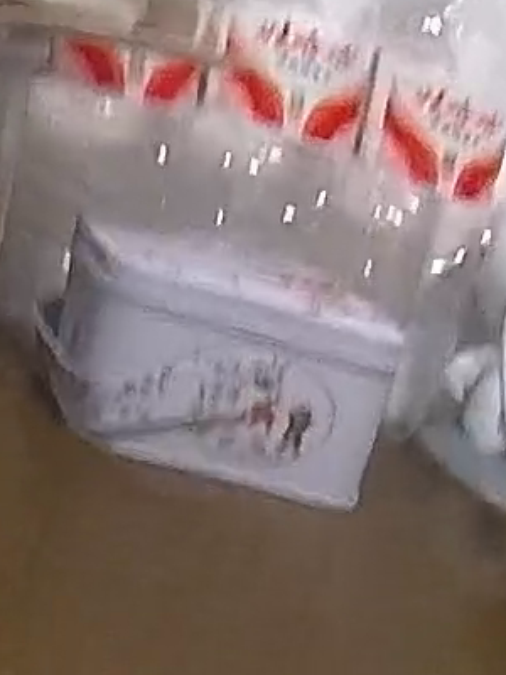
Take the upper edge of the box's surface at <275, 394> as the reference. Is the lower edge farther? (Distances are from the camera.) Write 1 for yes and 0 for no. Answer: 1
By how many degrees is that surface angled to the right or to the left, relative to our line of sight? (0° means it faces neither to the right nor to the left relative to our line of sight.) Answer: right by 23°
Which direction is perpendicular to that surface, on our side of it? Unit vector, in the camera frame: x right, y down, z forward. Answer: x=0.36, y=0.26, z=-0.90
